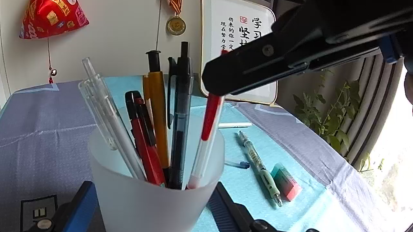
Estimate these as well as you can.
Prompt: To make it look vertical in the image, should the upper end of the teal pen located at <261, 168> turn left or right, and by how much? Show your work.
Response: Ends: upper <239, 131>; lower <281, 206>
Result: Turn it right by 29°.

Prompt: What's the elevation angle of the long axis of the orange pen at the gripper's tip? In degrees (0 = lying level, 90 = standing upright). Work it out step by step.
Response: Ends: lower <165, 181>; upper <153, 50>
Axis, upper to lower (right, down, forward): x=0.04, y=0.99, z=0.16
Up: x=0.23, y=-0.86, z=-0.46
Result: 65°.

